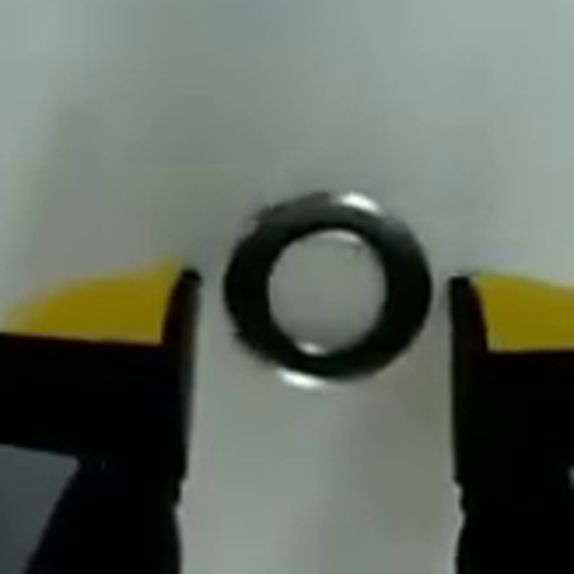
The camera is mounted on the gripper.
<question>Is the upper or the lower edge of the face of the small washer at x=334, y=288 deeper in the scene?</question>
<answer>lower</answer>
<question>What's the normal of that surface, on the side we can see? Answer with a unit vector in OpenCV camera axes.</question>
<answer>[-0.04, 0.22, -0.98]</answer>
